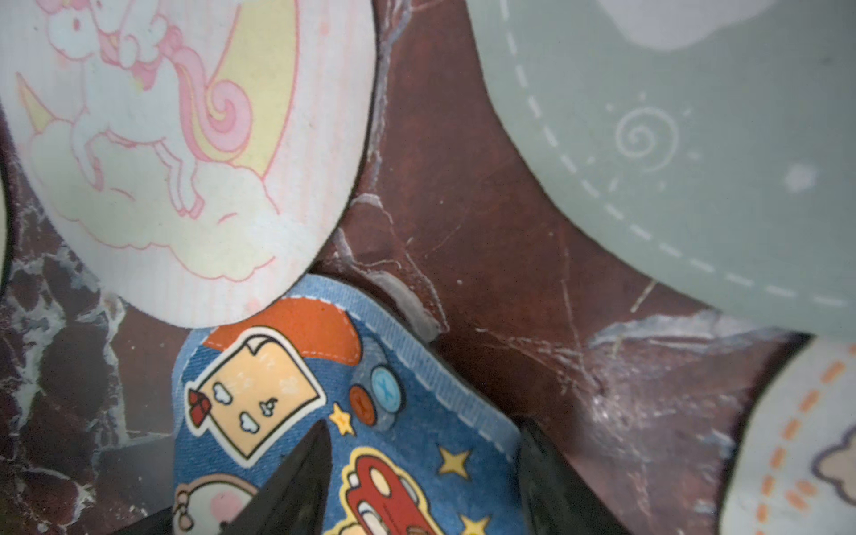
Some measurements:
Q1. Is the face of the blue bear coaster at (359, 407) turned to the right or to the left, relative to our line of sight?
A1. Left

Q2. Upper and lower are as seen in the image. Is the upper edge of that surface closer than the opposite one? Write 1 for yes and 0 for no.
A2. 1

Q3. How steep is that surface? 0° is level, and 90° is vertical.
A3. 7°

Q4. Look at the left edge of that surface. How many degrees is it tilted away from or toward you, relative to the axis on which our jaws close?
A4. Away by 19°

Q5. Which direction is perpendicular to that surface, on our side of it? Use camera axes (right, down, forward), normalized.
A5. [-0.31, 0.11, -0.94]

